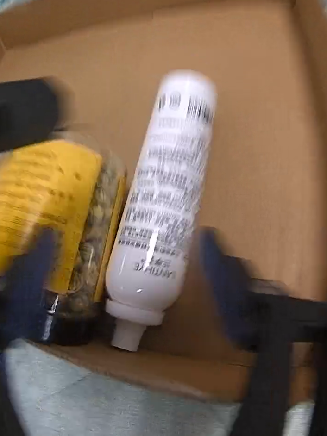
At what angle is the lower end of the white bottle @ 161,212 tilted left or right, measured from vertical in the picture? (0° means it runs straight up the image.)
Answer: Left by 12°
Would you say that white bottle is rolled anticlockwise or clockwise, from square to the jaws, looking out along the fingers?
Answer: Clockwise
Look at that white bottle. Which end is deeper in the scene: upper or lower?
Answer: Upper
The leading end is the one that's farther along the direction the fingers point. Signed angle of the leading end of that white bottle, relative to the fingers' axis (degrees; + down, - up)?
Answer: -49
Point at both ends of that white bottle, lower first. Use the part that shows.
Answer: 126,351 and 187,70
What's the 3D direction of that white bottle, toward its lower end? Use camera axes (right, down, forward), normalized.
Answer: x=-0.20, y=0.95, z=-0.25
